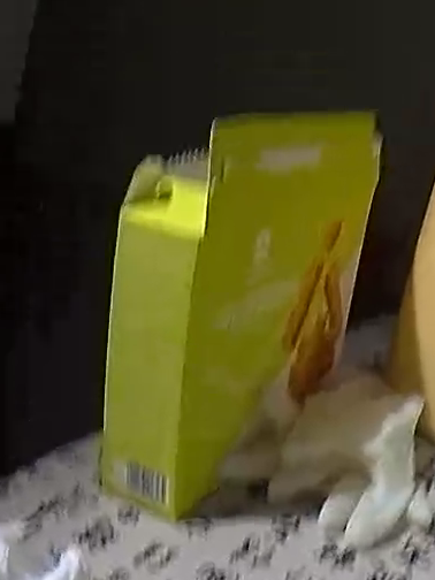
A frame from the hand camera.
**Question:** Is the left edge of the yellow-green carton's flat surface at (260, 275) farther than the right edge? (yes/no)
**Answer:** No

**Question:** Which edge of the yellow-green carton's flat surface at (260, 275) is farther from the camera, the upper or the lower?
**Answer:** Lower

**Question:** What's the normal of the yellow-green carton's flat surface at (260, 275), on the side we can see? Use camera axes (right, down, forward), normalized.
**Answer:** [0.85, 0.21, -0.49]

